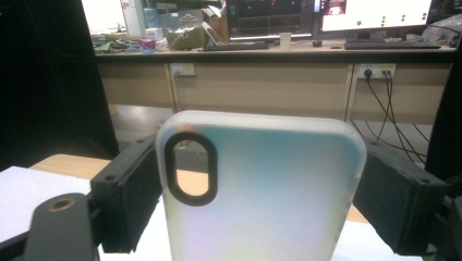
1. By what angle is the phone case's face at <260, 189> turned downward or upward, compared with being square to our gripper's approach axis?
Down by 8 degrees.
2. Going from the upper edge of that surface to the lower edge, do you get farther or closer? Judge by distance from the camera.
Farther.
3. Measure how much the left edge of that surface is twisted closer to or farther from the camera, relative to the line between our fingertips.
Farther by 4 degrees.
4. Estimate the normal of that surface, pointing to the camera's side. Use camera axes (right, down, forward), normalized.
(-0.07, 0.44, -0.89)
